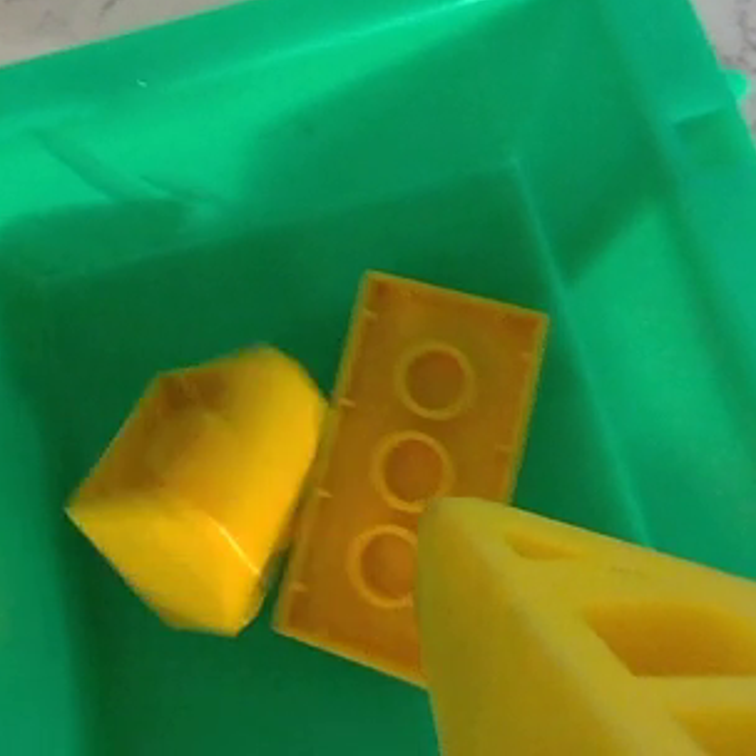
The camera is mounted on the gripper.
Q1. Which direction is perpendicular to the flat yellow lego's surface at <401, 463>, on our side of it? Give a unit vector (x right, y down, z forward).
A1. (0.00, -0.10, -1.00)

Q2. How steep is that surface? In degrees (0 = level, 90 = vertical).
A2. 1°

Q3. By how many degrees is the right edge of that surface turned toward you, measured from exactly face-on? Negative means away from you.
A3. -1

